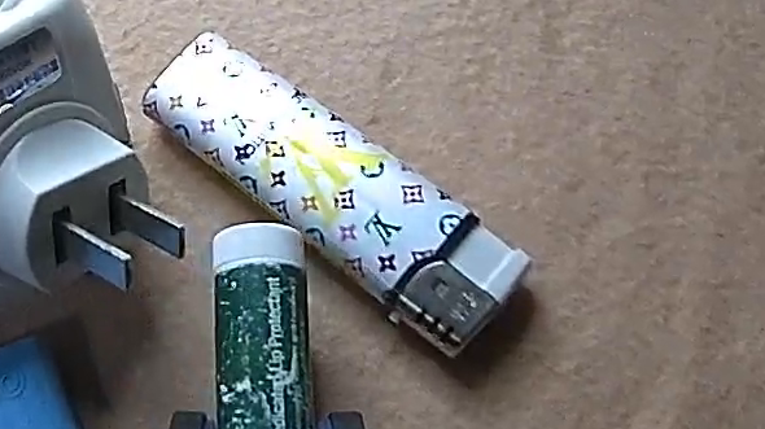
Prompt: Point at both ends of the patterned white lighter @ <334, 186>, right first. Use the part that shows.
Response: <496, 315> and <169, 59>

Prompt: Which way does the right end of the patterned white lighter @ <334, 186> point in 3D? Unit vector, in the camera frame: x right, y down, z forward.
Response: (0.76, 0.60, -0.25)

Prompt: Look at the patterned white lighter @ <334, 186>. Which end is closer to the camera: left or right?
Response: The right end.

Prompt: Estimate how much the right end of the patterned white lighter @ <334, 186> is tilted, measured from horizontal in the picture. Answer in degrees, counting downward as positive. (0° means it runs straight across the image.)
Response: 38

